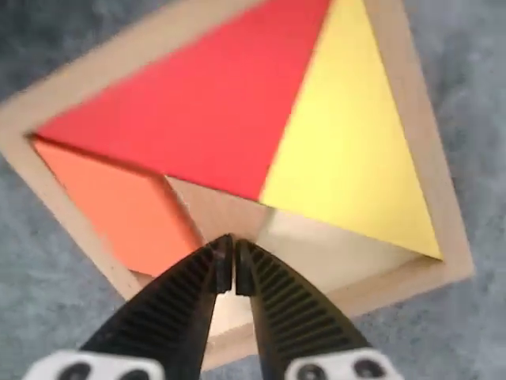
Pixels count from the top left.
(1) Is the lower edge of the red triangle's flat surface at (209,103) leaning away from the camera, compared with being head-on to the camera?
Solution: Yes.
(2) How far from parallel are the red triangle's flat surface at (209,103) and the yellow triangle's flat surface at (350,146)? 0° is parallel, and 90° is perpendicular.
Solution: 1 degree.
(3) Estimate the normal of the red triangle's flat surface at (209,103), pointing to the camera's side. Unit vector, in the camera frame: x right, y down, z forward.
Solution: [0.05, 0.42, -0.91]
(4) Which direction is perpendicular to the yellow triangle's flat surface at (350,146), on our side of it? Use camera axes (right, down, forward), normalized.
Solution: [0.04, 0.44, -0.90]
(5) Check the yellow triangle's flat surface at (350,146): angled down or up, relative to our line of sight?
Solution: Down.
